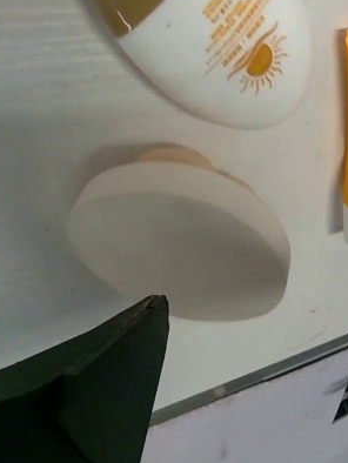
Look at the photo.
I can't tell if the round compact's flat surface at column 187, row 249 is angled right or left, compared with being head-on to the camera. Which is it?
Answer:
Left.
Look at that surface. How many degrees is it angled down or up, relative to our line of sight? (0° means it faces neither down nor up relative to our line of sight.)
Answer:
47 deg down.
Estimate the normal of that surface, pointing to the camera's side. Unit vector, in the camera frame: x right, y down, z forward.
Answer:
[-0.25, 0.69, -0.68]
